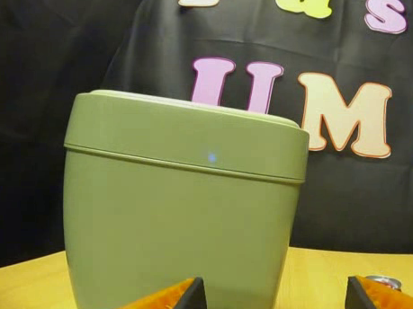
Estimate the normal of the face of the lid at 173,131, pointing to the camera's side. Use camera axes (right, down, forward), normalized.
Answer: x=0.01, y=-0.03, z=-1.00
